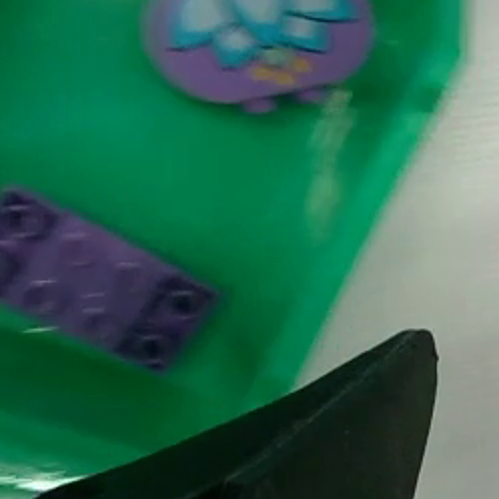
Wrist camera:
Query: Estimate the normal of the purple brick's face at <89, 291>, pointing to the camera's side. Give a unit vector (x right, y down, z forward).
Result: [0.12, 0.14, -0.98]
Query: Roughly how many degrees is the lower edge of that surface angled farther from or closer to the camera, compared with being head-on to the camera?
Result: 11 degrees farther
